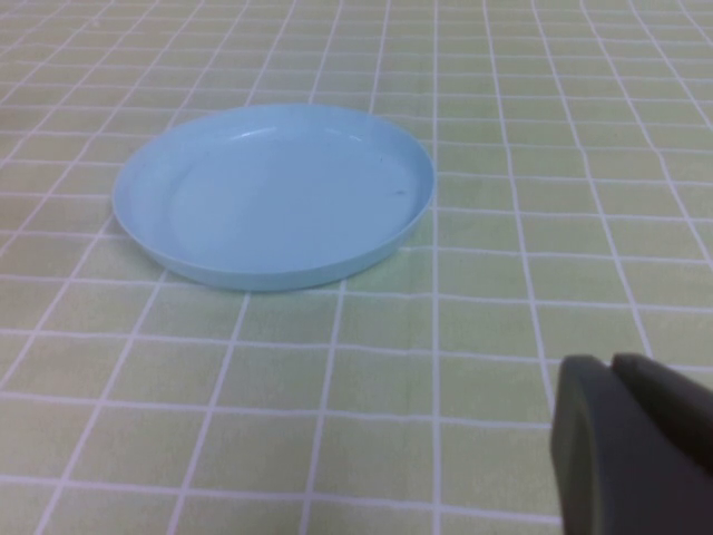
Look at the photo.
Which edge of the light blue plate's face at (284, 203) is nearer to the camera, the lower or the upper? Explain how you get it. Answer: Normal (right, down, forward): [-0.01, -0.77, -0.63]
Result: The lower edge
